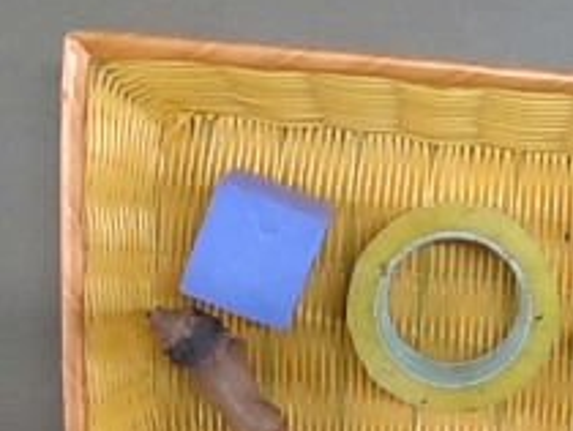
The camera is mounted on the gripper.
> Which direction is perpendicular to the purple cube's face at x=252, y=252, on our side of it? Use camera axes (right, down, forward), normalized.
x=-0.08, y=0.09, z=-0.99
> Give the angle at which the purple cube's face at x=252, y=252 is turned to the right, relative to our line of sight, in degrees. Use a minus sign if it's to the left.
-6
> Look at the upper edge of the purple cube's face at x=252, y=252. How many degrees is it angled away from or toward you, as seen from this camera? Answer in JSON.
{"direction": "toward", "degrees": 7}
